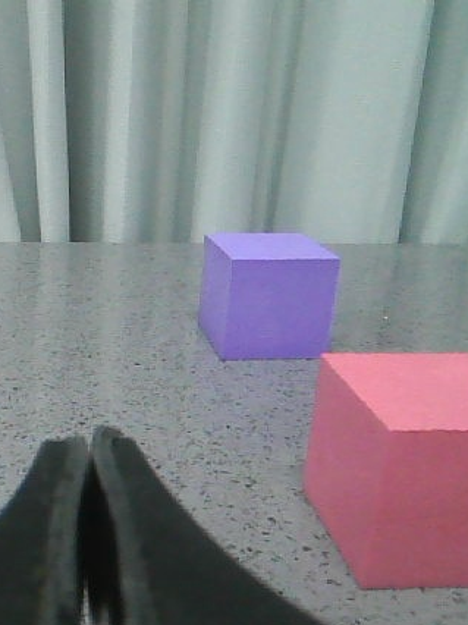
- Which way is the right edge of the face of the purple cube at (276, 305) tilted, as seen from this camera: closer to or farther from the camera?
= Farther from the camera.
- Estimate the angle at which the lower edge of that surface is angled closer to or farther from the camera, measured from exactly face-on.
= Farther from the camera by 22 degrees.
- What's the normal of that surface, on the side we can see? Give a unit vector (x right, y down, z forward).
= (0.25, 0.36, -0.90)
